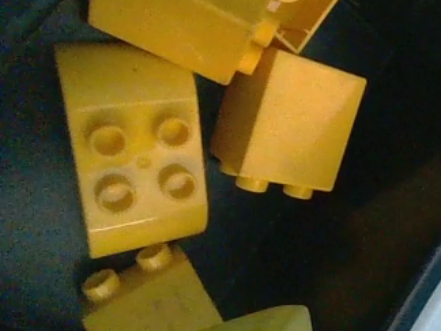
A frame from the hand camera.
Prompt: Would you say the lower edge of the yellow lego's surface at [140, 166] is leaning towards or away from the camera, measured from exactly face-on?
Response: Away

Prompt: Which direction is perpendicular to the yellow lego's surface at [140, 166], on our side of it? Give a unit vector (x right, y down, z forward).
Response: (0.23, 0.25, -0.94)

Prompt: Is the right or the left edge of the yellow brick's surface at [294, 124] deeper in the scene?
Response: Right

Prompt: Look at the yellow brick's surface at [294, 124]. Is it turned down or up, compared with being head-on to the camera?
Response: Down

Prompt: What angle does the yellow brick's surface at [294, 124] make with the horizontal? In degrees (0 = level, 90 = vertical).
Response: 3°

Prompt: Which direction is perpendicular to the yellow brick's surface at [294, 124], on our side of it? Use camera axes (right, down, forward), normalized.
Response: (0.24, 0.26, -0.94)

